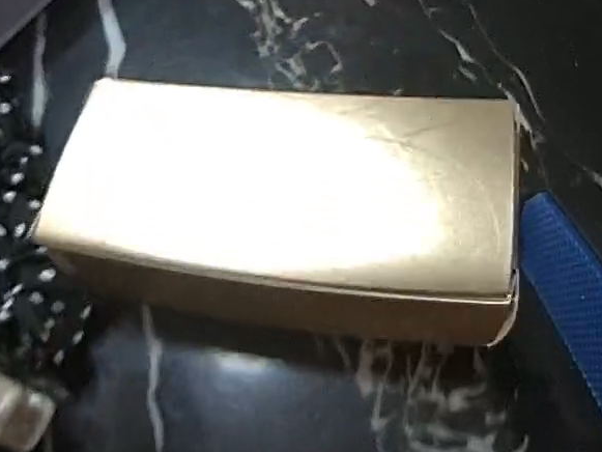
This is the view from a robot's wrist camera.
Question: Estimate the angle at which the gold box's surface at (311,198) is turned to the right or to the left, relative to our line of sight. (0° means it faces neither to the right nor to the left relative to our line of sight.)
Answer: 7 degrees to the left

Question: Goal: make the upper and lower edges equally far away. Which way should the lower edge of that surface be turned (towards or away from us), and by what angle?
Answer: turn it 25 degrees away from us

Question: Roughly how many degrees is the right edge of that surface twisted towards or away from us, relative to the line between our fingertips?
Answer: 11 degrees towards us

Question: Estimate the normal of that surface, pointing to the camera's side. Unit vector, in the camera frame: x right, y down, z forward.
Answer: x=-0.13, y=-0.38, z=-0.91

